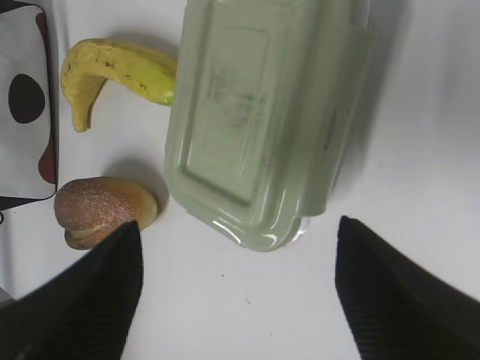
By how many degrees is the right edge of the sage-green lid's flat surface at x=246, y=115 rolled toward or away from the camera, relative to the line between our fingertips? Toward by 42 degrees
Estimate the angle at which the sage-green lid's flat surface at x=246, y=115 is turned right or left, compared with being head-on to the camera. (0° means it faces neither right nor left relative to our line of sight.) Left by 39 degrees
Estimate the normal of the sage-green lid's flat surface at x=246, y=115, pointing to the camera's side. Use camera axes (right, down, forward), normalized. [-0.65, 0.10, -0.76]
